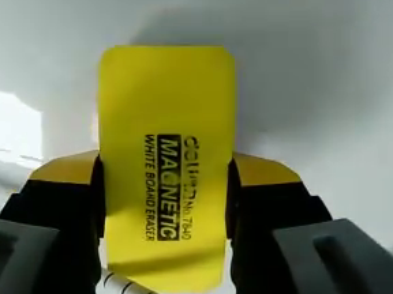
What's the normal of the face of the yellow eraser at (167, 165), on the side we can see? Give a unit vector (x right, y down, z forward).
x=0.12, y=0.20, z=-0.97
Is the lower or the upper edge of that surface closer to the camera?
The upper edge.
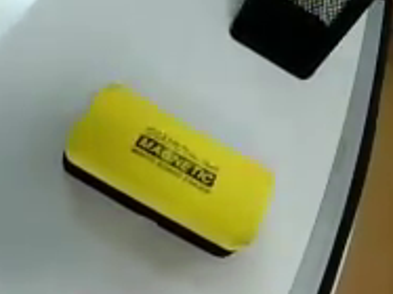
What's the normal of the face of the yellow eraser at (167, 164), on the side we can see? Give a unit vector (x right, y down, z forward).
x=0.29, y=-0.42, z=-0.86
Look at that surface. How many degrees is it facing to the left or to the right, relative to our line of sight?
To the right by 15°.
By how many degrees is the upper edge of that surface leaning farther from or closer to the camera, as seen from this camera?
Farther from the camera by 23°.
